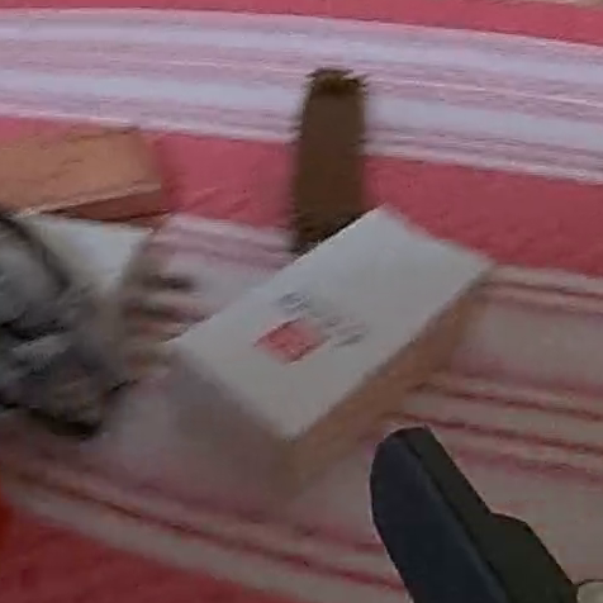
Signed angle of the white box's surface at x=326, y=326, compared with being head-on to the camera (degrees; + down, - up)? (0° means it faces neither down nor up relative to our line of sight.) -45
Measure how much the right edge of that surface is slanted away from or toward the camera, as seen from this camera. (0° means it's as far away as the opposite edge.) Away from the camera by 2°.
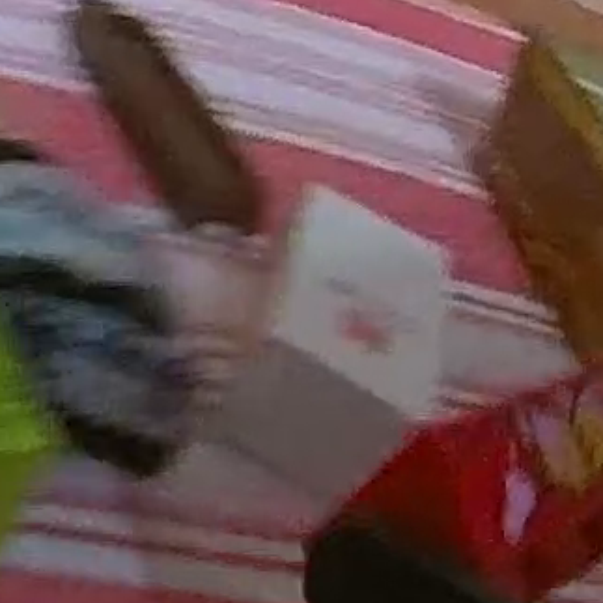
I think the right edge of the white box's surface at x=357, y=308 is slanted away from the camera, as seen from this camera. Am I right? Yes.
